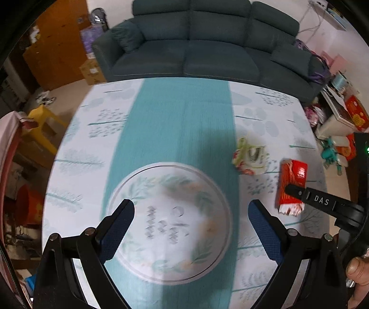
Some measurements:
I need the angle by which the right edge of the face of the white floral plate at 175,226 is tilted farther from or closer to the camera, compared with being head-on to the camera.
4 degrees closer.

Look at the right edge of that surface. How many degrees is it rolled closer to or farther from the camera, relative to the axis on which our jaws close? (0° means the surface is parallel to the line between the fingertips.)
0 degrees.

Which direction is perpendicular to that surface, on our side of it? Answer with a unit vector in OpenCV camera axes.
(-0.01, -0.44, -0.90)

